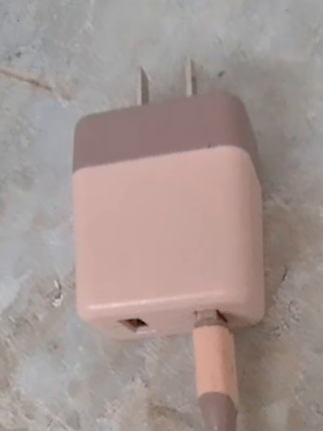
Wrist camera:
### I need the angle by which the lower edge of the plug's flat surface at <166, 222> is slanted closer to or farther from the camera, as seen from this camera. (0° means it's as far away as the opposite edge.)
19° closer to the camera

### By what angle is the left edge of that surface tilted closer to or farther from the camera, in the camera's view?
21° farther from the camera

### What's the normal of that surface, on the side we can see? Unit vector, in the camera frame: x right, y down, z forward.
[-0.35, -0.31, -0.88]

